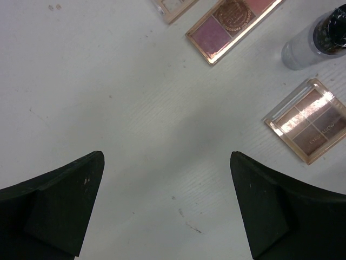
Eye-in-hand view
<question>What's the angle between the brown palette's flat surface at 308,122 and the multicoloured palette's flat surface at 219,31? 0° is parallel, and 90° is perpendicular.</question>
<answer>3°.</answer>
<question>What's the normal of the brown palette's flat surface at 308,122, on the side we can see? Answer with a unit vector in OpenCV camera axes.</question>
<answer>x=-0.22, y=0.11, z=-0.97</answer>
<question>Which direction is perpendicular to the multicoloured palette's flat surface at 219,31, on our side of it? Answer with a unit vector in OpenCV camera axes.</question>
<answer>x=-0.18, y=0.11, z=-0.98</answer>
